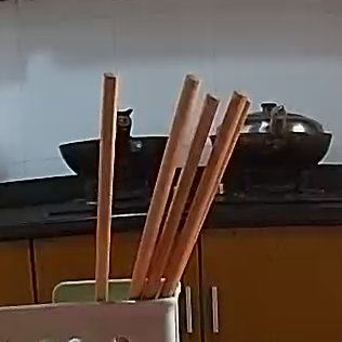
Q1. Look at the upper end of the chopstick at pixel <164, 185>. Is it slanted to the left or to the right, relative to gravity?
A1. To the right

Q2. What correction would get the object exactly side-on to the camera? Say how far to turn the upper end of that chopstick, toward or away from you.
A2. Turn it away from me by 28°

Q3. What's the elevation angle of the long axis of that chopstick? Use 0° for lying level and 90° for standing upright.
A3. 58°

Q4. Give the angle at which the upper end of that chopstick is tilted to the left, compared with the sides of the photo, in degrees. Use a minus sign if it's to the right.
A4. -15

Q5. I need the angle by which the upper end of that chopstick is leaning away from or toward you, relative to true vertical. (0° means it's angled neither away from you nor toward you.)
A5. Toward me by 28°

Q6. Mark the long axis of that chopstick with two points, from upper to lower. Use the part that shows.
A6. <195, 75> and <134, 295>

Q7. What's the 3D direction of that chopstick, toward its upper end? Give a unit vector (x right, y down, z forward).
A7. [0.24, -0.87, -0.43]

